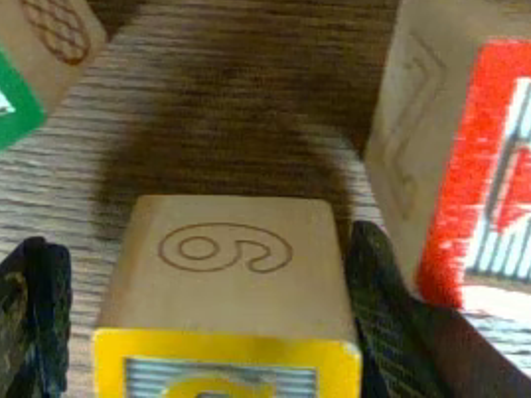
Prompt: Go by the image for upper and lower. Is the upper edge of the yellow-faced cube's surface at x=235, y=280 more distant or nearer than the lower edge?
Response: more distant

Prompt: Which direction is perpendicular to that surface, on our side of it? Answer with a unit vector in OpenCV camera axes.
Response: [0.02, -0.81, -0.58]

